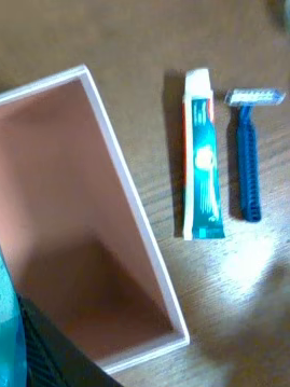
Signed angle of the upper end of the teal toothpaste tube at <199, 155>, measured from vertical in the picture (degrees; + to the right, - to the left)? -3
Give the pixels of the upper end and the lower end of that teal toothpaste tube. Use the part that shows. <195, 69> and <204, 240>
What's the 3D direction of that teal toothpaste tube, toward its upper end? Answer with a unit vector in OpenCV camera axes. x=-0.04, y=-1.00, z=0.04
